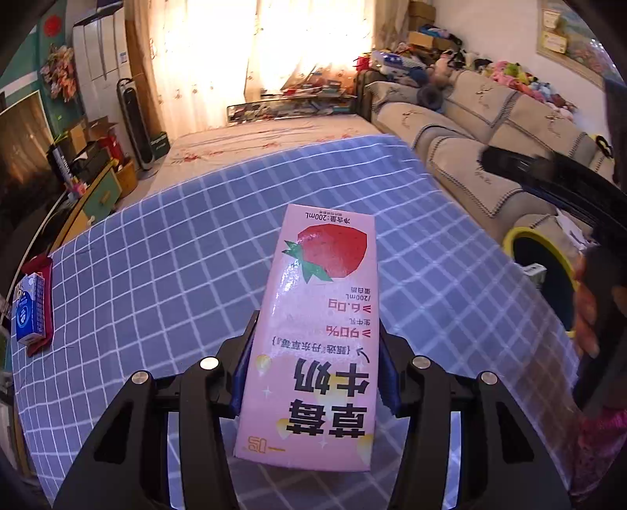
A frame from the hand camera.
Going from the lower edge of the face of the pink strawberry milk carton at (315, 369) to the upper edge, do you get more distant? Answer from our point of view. yes
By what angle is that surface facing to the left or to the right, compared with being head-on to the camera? right by 3 degrees
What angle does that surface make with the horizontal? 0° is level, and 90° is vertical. 2 degrees
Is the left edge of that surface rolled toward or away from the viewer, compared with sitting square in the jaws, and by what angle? toward by 1 degree
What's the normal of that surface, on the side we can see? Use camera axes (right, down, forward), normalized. [0.04, -0.60, -0.80]
